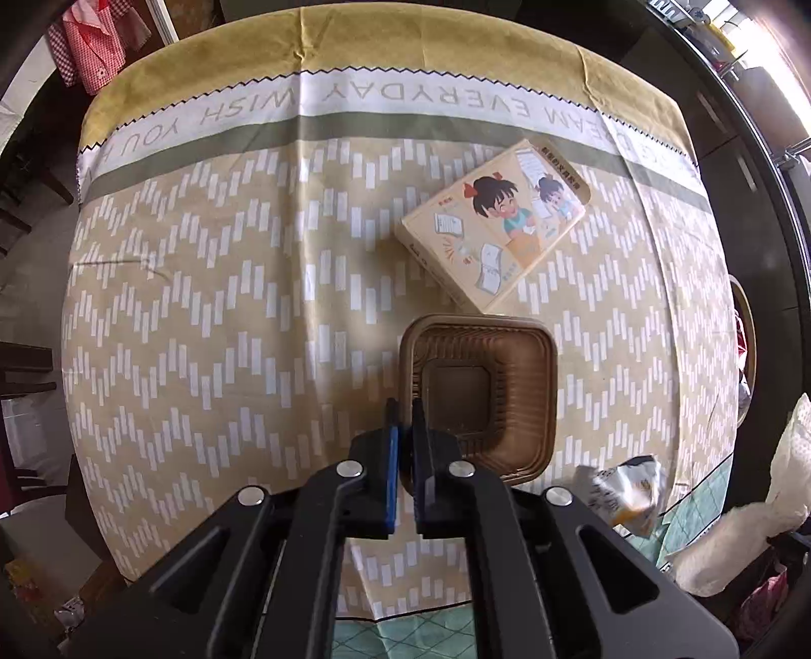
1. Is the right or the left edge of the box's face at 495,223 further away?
the right edge
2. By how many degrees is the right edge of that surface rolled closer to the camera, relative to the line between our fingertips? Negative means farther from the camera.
-6
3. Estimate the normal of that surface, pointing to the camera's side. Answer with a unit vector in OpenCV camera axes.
[0.13, -0.10, -0.99]
